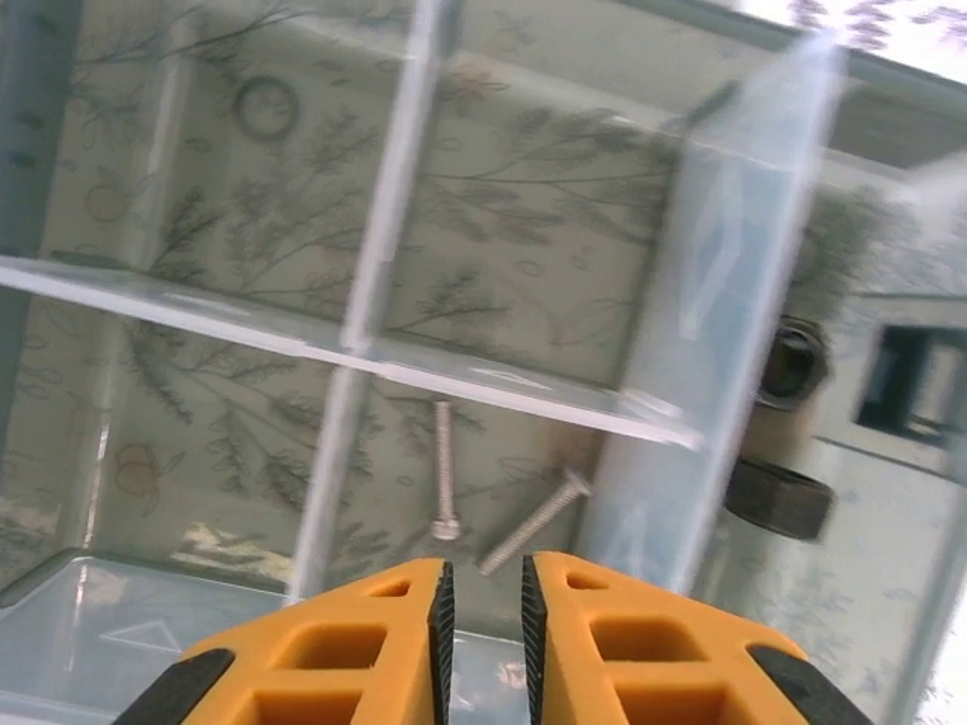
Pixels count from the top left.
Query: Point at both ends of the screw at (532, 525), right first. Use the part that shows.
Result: (582, 478) and (481, 573)
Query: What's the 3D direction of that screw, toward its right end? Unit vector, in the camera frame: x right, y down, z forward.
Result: [0.73, -0.69, -0.01]
